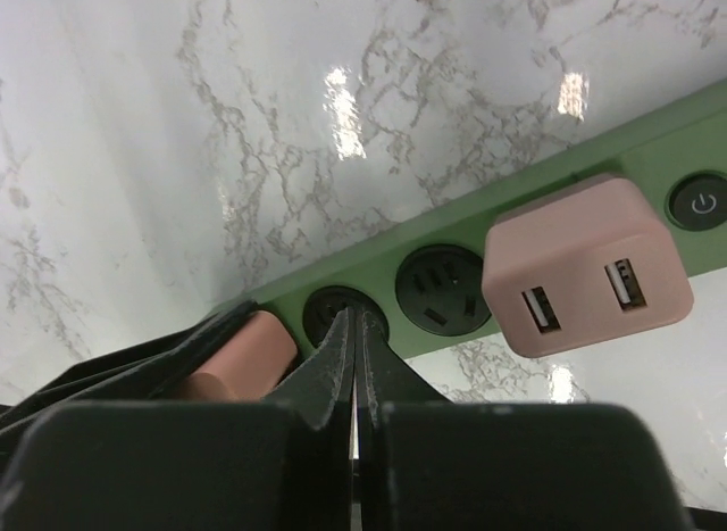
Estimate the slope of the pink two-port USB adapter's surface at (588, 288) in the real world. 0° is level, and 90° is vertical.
2 deg.

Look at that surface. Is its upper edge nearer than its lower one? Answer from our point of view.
Yes.

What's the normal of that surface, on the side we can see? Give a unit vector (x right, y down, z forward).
x=-0.32, y=0.42, z=-0.85

